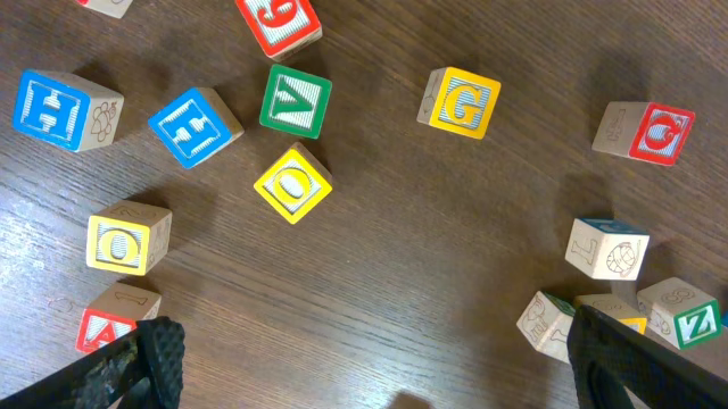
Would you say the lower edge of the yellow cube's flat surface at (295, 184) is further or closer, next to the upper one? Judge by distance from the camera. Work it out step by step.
Normal (right, down, forward): x=0.07, y=0.28, z=-0.96
Result: Further
